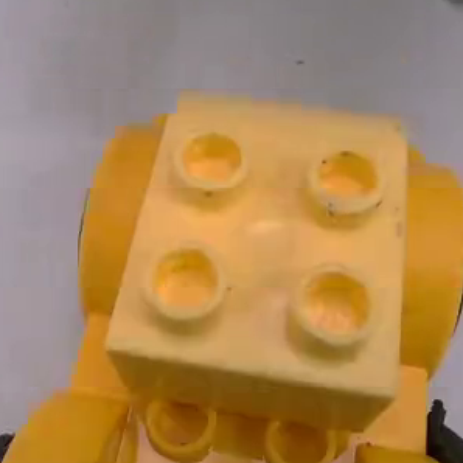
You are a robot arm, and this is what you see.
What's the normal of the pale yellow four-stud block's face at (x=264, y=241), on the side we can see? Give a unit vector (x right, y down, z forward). x=-0.03, y=-0.45, z=-0.89
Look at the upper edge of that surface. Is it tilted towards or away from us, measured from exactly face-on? Away.
